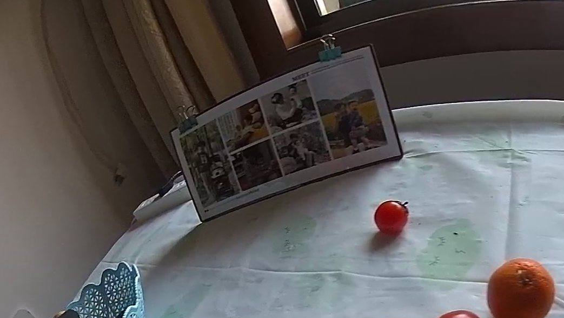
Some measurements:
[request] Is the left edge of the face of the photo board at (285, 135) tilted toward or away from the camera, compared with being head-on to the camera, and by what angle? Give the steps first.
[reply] Normal (right, down, forward): x=-0.34, y=0.11, z=-0.93
Result: away from the camera by 19 degrees
